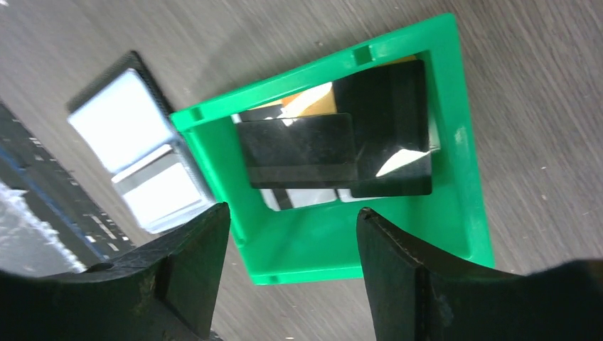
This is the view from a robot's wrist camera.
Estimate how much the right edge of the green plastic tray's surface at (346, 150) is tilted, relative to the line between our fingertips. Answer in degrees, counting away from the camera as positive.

-19

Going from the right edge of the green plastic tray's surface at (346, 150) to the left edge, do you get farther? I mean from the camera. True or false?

true

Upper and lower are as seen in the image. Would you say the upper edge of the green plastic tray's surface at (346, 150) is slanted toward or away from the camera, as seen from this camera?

toward

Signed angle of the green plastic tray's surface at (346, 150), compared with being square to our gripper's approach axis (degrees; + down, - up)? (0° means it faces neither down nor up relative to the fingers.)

-23

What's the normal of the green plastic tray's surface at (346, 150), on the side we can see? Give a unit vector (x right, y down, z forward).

[-0.31, 0.42, -0.85]

